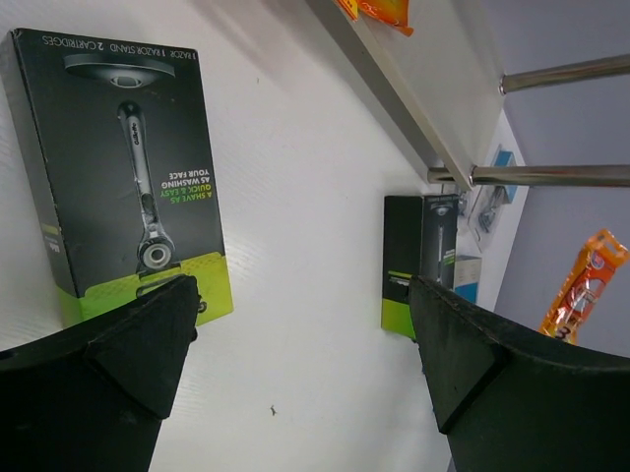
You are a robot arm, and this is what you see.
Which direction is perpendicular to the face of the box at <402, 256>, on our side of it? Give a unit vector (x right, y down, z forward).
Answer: (-0.69, 0.11, -0.72)
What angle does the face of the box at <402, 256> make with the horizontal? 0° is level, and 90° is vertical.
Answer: 88°
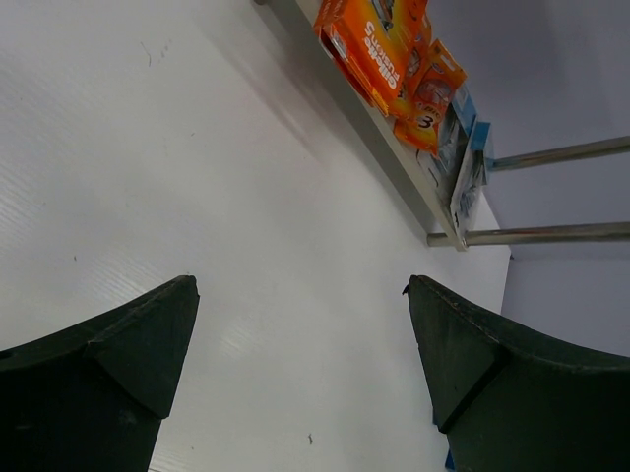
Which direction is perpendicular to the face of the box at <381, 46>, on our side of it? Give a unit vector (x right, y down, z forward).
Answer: (0.73, -0.05, -0.68)
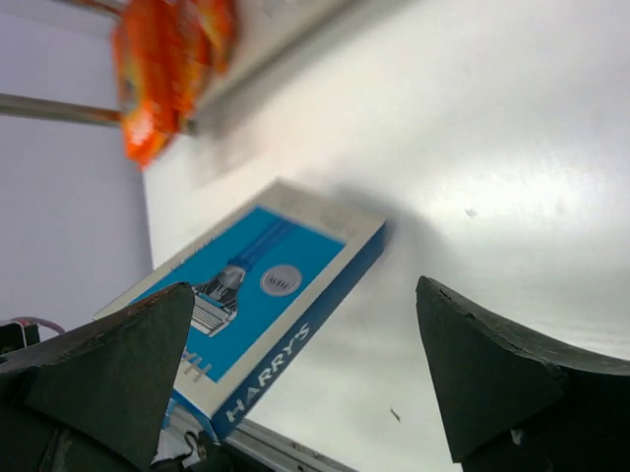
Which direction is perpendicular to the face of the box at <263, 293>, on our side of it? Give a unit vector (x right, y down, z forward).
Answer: (-0.14, -0.75, -0.65)
